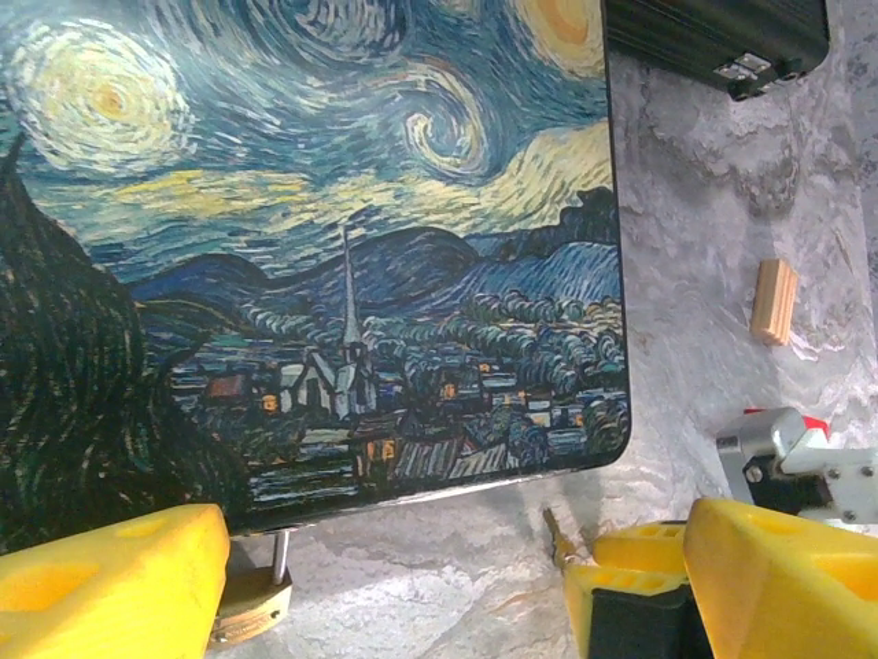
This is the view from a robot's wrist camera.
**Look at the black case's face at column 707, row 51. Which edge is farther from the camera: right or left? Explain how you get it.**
Normal (right, down, forward): x=0.11, y=0.99, z=-0.07
Result: The right edge

